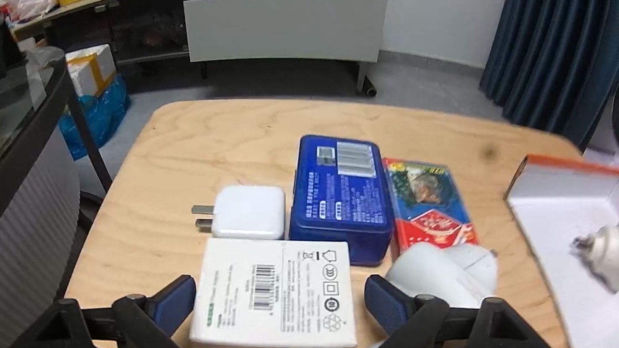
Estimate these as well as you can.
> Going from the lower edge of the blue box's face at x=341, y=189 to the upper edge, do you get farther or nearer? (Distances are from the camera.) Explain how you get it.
Normal (right, down, forward): x=0.07, y=-0.75, z=-0.66
Result: Farther.
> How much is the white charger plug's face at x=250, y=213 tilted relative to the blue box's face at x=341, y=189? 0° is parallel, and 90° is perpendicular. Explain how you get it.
Normal (right, down, forward): x=0.07, y=-0.70, z=-0.71
Other normal: x=0.07, y=-0.75, z=-0.66
Result: 4°.
